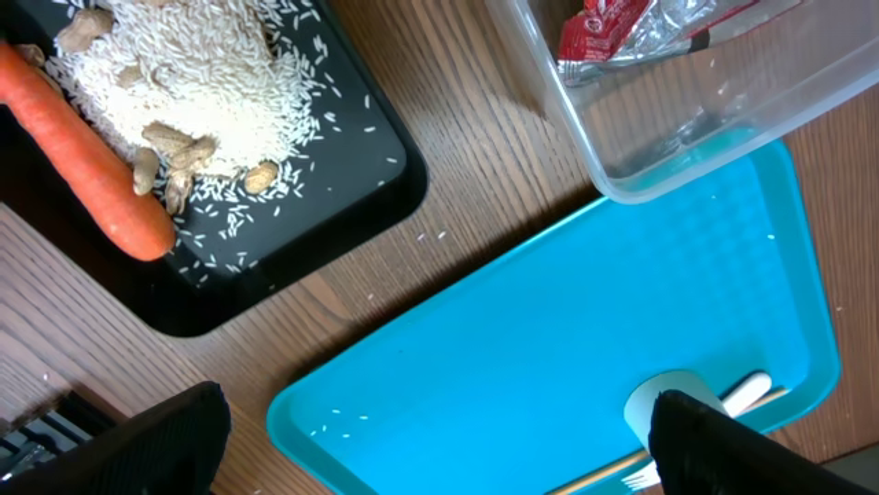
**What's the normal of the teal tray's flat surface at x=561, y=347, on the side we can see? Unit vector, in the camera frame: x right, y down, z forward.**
[0.11, 0.45, -0.89]

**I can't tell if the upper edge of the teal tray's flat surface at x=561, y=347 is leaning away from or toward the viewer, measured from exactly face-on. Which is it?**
Toward the viewer.

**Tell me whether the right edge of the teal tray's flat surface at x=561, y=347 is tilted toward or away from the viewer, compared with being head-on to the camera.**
Away from the viewer.

